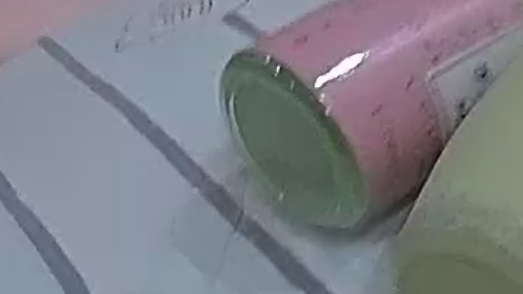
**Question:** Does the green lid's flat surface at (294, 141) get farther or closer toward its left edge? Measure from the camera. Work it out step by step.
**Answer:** Normal (right, down, forward): [-0.77, 0.46, -0.44]
Result: farther

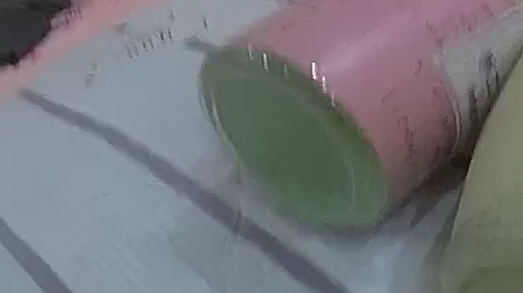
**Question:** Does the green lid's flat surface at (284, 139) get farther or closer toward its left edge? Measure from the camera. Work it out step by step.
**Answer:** Normal (right, down, forward): [-0.67, 0.54, -0.50]
Result: farther

